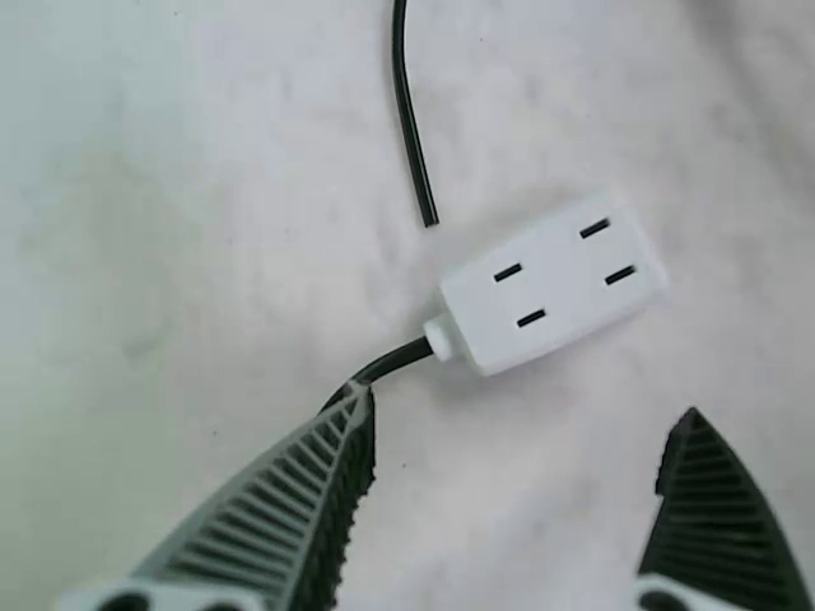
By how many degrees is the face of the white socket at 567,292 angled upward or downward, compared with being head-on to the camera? Up by 5°
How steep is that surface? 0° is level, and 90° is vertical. 1°
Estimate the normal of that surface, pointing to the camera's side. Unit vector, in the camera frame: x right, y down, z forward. [-0.21, -0.06, -0.98]
